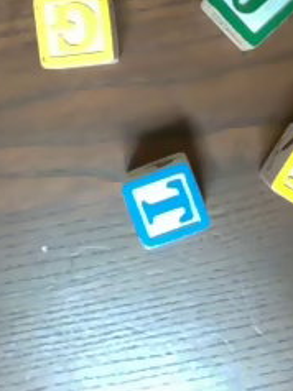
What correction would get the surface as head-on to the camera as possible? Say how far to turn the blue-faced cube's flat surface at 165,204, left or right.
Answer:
turn it 1° right
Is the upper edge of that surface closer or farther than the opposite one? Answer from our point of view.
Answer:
closer
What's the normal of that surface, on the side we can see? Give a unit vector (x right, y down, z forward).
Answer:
(-0.06, 0.21, -0.98)
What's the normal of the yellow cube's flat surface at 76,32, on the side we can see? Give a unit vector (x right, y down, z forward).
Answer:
(-0.04, 0.22, -0.98)
